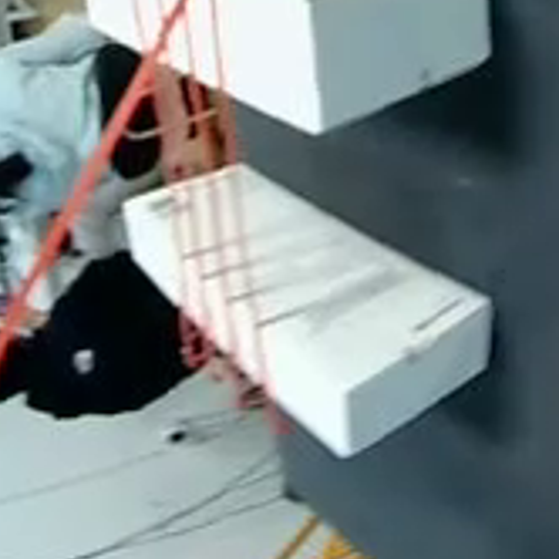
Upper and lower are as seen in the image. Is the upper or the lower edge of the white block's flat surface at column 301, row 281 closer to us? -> The lower edge.
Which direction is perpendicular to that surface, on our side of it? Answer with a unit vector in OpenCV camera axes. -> [-0.08, -0.80, -0.59]
